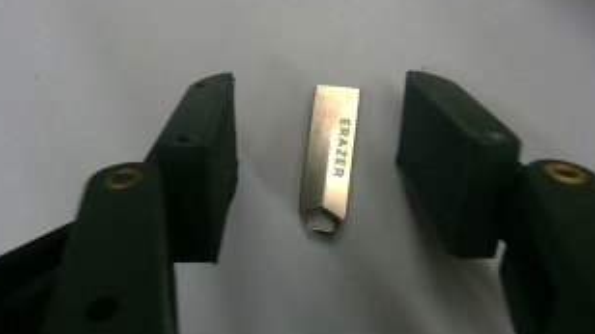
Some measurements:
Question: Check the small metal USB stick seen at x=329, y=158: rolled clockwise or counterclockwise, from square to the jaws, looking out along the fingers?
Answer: CW

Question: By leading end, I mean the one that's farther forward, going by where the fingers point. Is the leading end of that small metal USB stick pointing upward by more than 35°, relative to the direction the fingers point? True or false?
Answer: true

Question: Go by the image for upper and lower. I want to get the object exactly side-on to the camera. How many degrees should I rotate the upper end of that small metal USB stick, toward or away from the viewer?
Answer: turn it toward the viewer by 11°

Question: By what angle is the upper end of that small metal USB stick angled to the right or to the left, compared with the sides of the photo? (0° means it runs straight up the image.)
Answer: right by 7°

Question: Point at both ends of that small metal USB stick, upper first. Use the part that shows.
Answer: x=338, y=85 and x=320, y=232

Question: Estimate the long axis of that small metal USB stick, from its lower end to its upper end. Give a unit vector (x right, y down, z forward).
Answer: [0.14, -0.98, 0.15]

